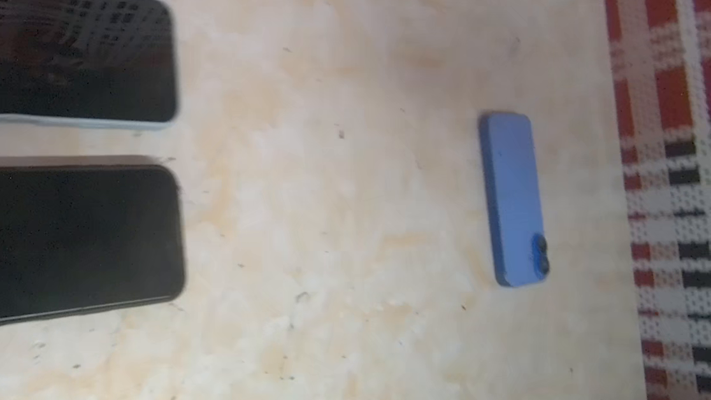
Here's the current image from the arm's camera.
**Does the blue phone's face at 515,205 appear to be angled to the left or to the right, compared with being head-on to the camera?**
To the right.

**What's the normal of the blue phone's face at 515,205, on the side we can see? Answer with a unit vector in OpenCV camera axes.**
[0.77, -0.10, -0.63]

